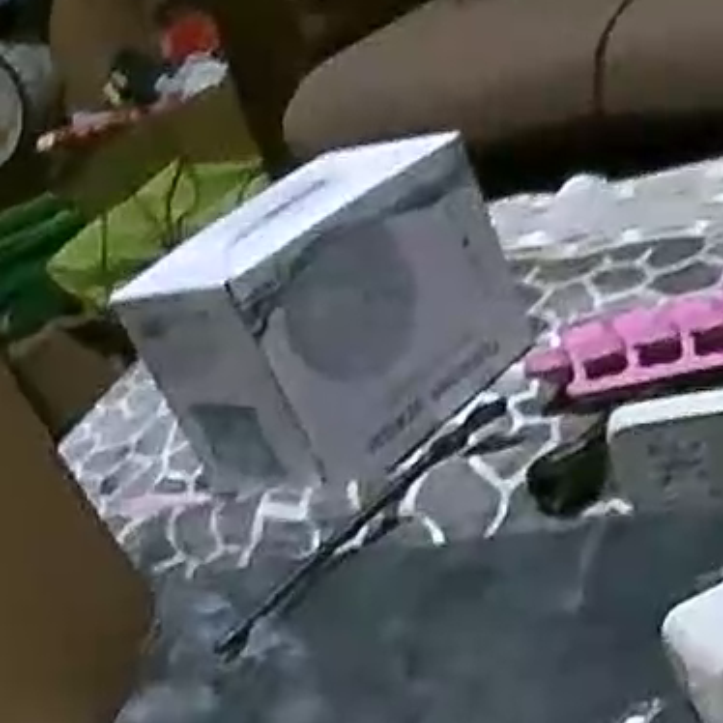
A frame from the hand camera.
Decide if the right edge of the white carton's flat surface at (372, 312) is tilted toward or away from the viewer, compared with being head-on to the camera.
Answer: away from the viewer
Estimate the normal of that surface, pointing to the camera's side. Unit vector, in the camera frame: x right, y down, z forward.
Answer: (0.64, 0.02, -0.77)
